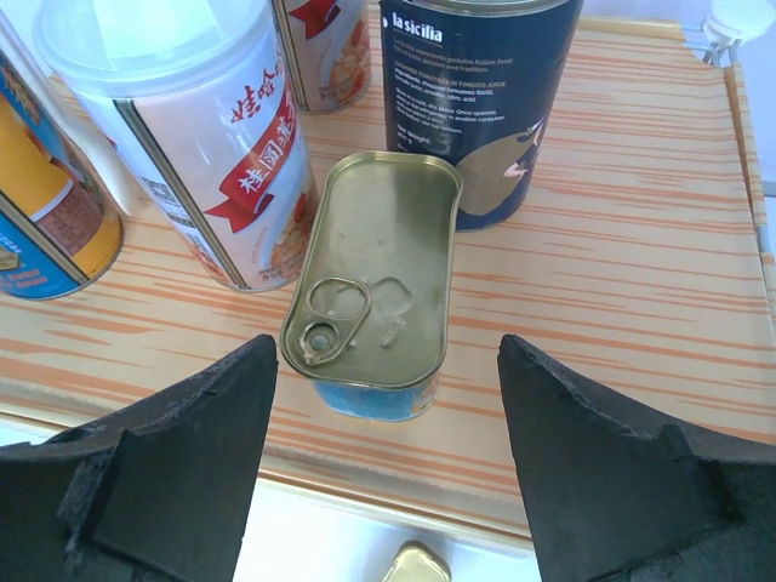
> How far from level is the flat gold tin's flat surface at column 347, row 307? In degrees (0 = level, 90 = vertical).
6 degrees
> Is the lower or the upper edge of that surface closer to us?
Lower
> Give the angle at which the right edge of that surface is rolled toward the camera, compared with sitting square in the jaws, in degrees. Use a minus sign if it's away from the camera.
-2
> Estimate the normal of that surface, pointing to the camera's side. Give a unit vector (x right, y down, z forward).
(0.04, -0.51, -0.86)
